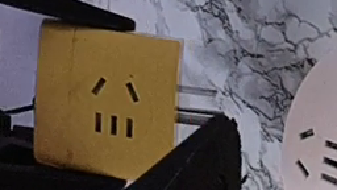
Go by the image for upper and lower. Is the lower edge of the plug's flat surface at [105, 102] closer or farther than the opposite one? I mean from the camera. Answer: farther
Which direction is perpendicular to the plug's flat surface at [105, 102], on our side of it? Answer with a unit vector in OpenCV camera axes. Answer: (-0.05, 0.13, -0.99)
